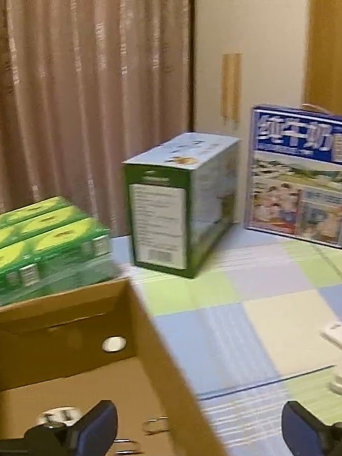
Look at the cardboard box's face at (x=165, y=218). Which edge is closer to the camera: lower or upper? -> the upper edge
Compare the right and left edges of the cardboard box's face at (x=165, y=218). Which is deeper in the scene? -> the left edge
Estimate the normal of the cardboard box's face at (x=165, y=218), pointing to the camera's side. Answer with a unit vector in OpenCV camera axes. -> [-0.41, 0.40, -0.82]
